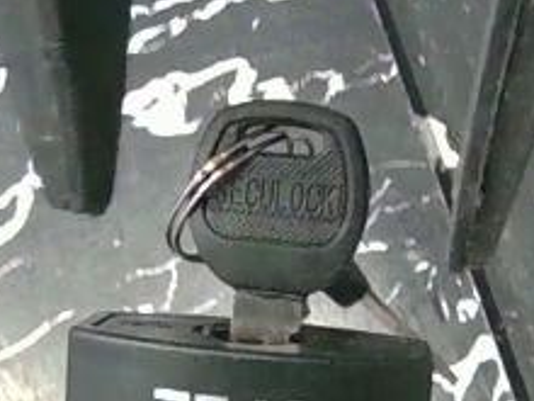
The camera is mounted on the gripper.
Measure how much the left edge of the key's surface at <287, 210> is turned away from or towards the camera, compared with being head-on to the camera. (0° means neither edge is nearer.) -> away by 1°
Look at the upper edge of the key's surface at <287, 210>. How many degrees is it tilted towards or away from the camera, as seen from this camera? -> away by 7°
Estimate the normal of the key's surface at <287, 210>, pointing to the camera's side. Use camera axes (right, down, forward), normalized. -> [-0.03, -0.14, -0.99]
